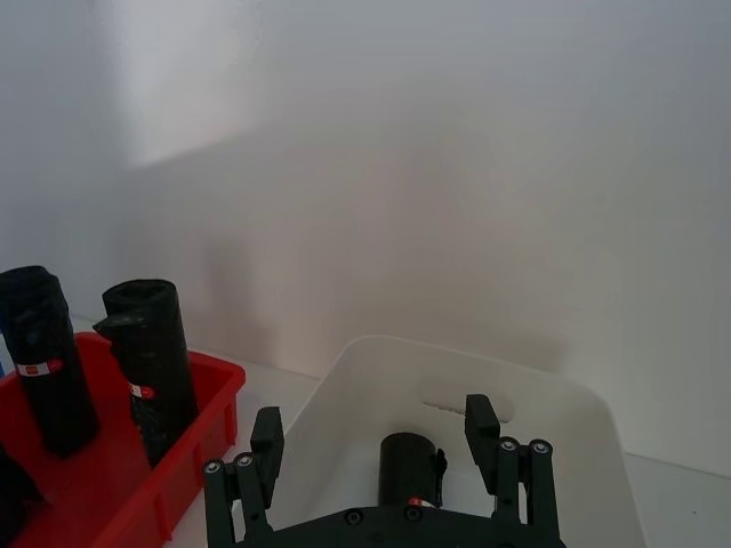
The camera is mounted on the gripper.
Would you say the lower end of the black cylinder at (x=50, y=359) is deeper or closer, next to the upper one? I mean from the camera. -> deeper
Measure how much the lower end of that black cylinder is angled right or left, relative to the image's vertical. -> 14° right
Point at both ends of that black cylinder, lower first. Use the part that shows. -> (x=74, y=453) and (x=26, y=266)
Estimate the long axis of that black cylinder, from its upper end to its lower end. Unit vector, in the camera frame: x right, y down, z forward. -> x=-0.10, y=0.90, z=0.43
